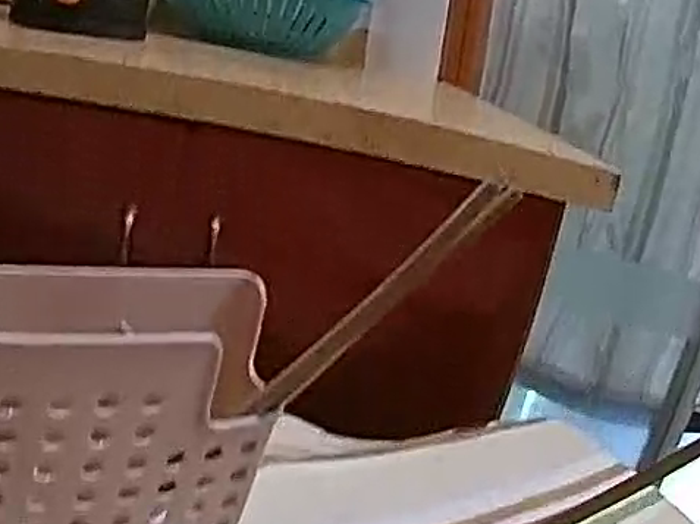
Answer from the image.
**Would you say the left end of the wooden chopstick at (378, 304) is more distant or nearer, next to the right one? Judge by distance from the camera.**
More distant

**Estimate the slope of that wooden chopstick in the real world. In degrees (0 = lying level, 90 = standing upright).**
59 degrees

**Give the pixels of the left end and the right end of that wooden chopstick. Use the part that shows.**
(242, 423) and (506, 179)

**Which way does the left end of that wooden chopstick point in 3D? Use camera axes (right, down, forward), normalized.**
x=-0.70, y=0.64, z=0.33

